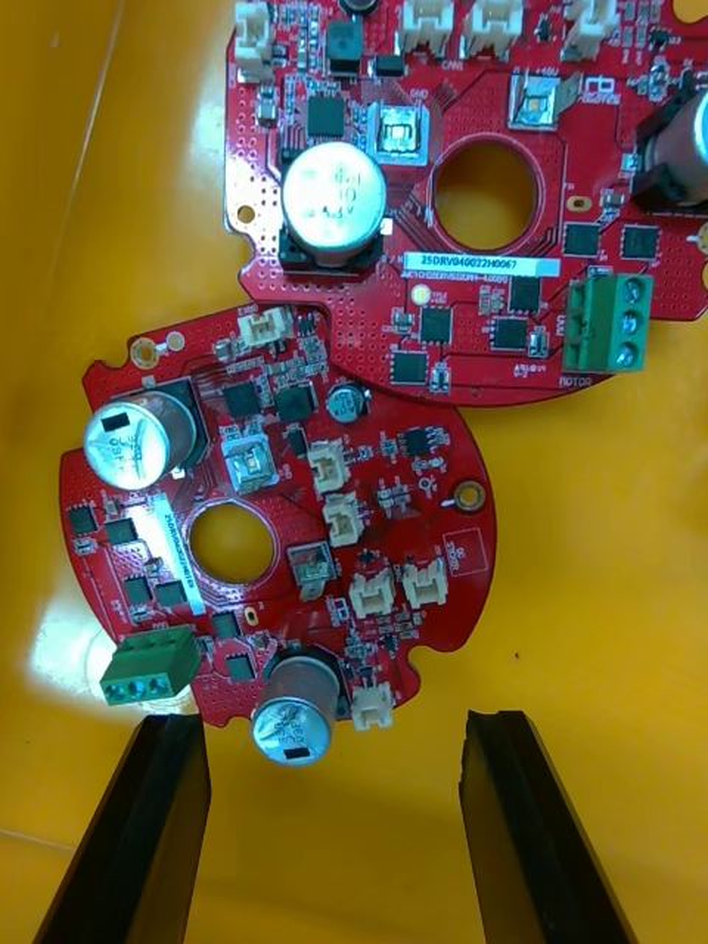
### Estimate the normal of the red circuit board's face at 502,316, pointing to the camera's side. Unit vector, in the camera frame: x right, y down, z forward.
x=0.06, y=0.17, z=-0.98

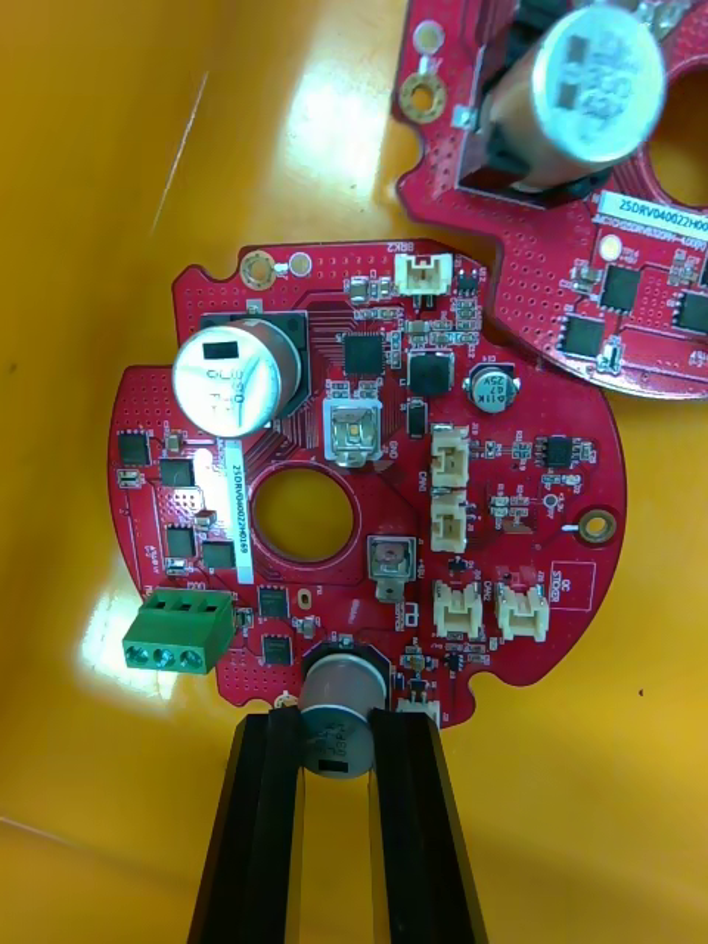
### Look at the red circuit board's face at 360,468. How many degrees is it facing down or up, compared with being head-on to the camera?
18° down.

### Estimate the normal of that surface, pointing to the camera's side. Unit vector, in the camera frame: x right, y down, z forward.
x=-0.06, y=0.32, z=-0.95

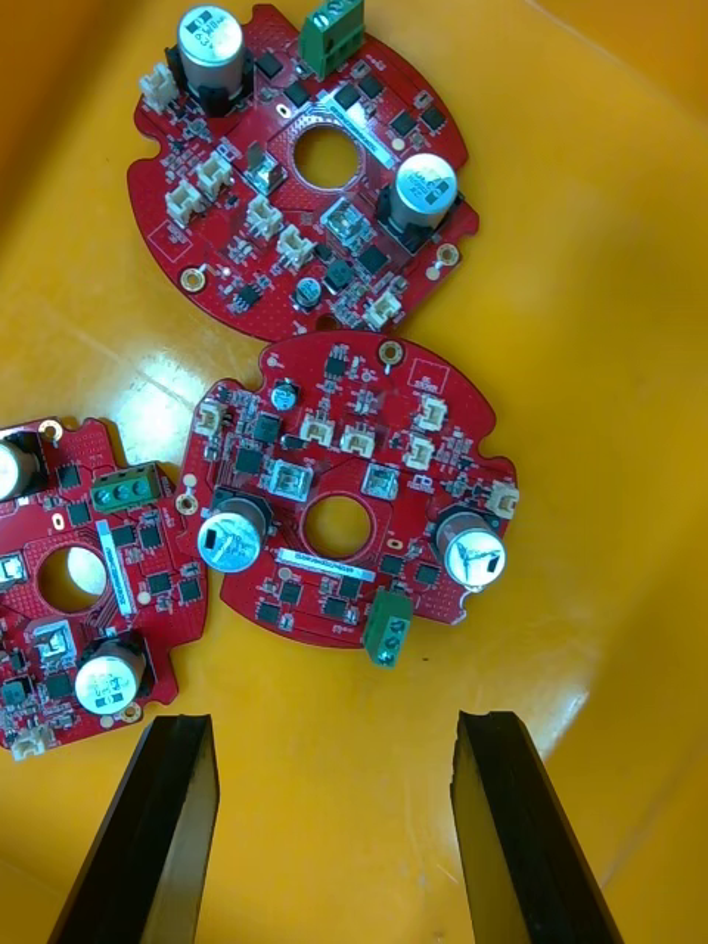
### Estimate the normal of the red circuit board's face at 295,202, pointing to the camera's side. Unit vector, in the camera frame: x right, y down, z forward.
x=0.14, y=-0.02, z=-0.99

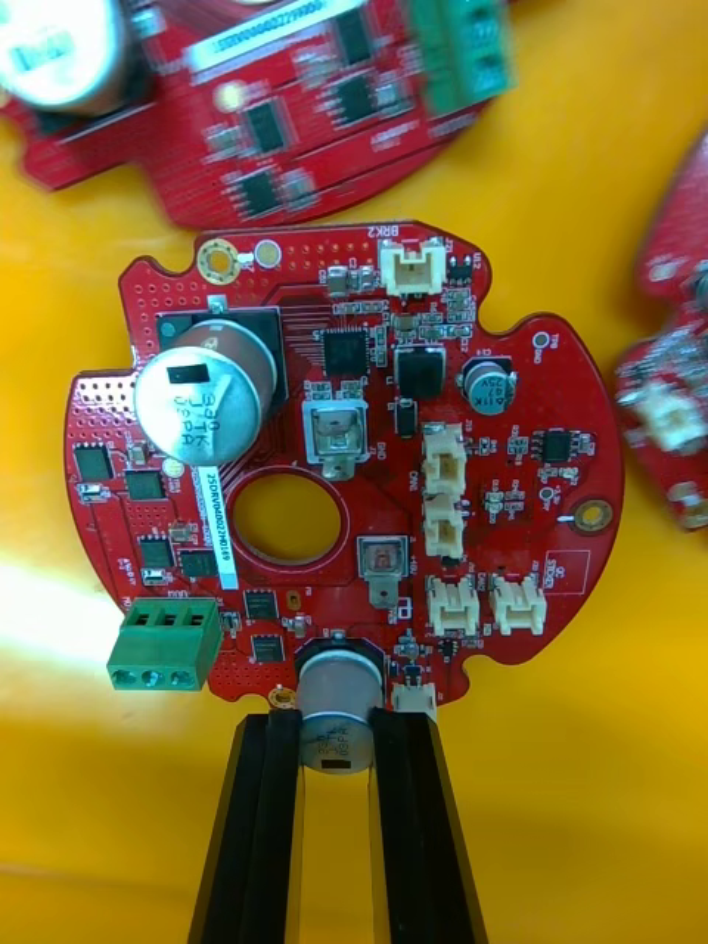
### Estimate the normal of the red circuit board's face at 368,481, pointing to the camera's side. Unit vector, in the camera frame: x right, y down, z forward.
x=0.03, y=0.39, z=-0.92

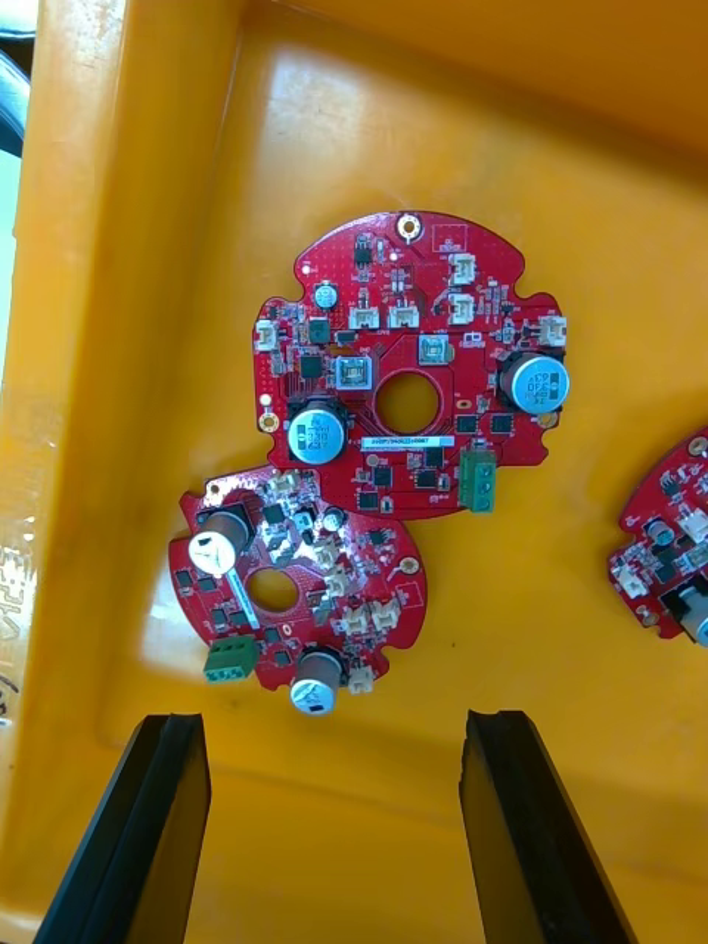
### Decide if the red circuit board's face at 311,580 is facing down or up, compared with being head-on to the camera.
Down.

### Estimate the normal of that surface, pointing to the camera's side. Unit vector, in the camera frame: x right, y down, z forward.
x=-0.13, y=0.39, z=-0.91

